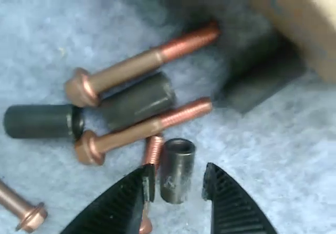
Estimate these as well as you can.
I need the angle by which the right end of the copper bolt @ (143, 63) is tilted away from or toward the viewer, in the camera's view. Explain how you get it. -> Ends: right (218, 28); left (67, 96)
Axis, left to right (right, down, forward): [0.92, -0.39, -0.08]
Result: 5° toward
